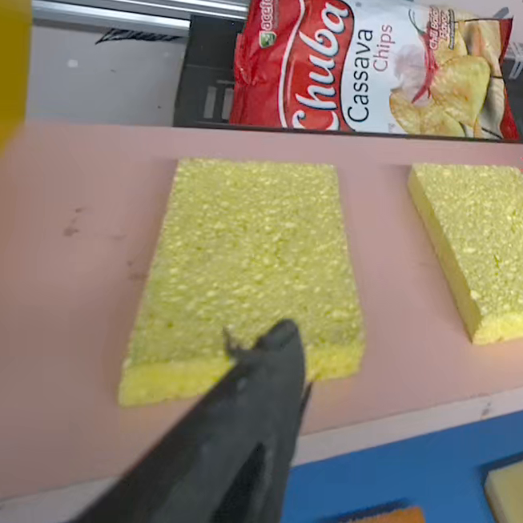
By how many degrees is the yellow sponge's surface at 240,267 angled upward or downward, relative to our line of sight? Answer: 51 deg upward
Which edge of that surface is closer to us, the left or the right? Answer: The left edge
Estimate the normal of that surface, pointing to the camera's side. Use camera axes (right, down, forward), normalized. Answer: (0.11, -0.78, -0.62)
